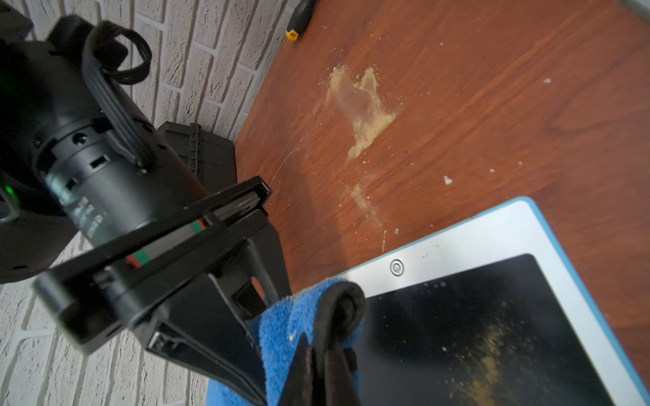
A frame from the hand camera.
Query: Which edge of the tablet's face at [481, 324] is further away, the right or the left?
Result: left
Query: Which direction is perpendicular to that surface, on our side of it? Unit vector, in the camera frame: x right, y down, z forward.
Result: x=-0.78, y=-0.11, z=-0.62
